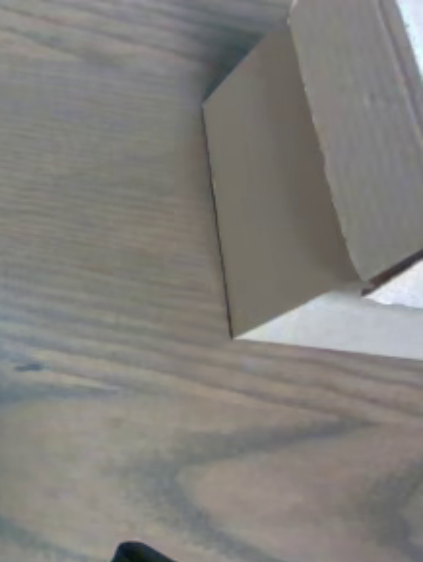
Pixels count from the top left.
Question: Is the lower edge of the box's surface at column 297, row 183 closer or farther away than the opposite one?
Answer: Closer.

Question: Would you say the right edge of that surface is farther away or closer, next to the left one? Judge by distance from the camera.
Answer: Closer.

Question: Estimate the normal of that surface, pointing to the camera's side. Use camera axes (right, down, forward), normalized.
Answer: [-0.86, -0.12, -0.49]

